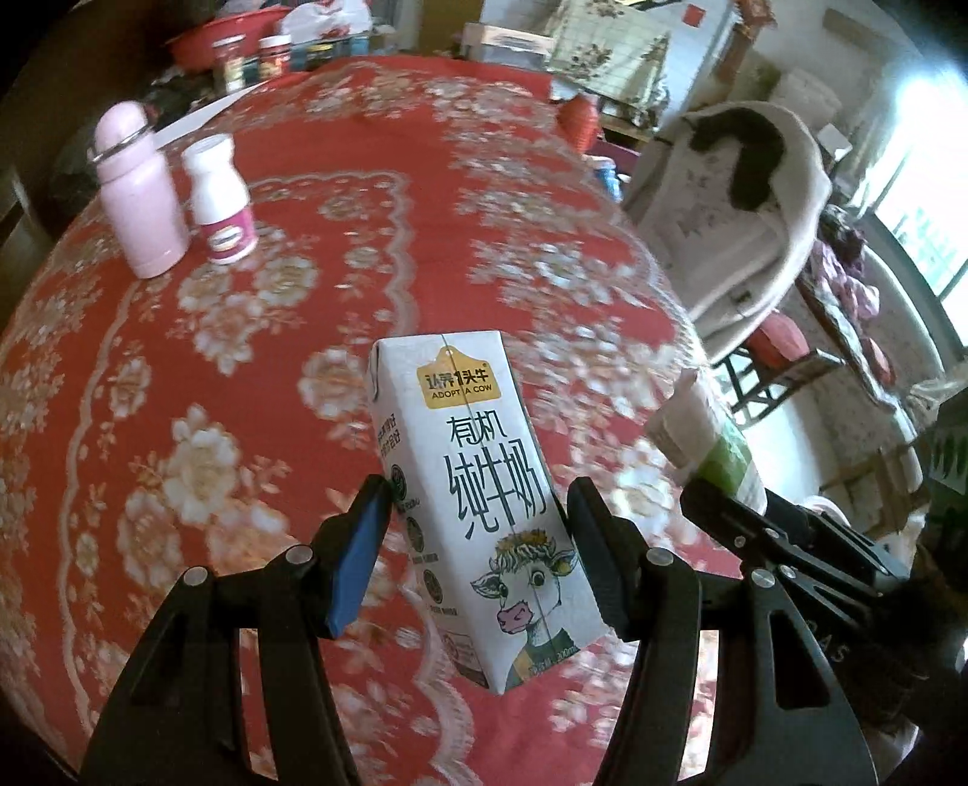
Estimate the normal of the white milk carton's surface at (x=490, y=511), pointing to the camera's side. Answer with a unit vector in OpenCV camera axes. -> (0.35, -0.44, -0.83)
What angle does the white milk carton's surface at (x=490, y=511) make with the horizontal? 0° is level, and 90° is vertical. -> 9°
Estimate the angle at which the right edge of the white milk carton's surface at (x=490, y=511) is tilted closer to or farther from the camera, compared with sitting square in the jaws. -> 19° farther
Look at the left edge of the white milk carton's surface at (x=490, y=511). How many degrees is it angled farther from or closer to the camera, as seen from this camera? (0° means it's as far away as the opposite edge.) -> 22° closer
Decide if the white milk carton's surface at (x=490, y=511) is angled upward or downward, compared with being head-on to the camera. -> up
